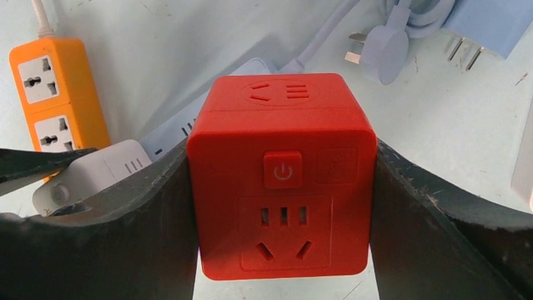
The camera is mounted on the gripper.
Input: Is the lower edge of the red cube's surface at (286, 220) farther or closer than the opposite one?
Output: farther
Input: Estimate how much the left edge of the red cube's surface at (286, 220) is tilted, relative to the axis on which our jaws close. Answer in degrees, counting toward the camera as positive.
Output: 2
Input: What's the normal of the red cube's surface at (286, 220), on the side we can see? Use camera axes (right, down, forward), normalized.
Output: x=-0.02, y=0.42, z=-0.91
